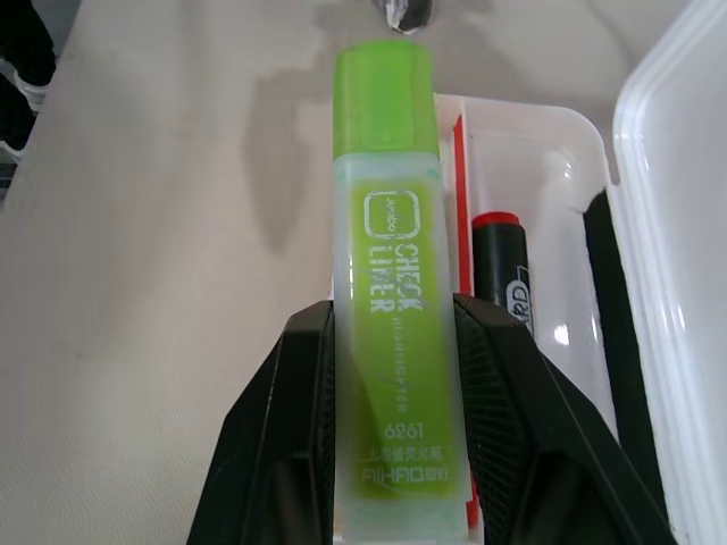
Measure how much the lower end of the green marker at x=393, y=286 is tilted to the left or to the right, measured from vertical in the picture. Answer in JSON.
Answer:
{"direction": "right", "degrees": 4}
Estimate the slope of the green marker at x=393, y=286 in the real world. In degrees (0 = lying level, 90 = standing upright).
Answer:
3 degrees.
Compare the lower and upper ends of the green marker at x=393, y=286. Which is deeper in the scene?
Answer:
Upper.
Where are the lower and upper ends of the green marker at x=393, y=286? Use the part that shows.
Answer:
x=411, y=541 and x=375, y=42
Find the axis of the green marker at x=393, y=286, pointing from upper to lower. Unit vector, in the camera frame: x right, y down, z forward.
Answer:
(0.05, 0.94, -0.33)
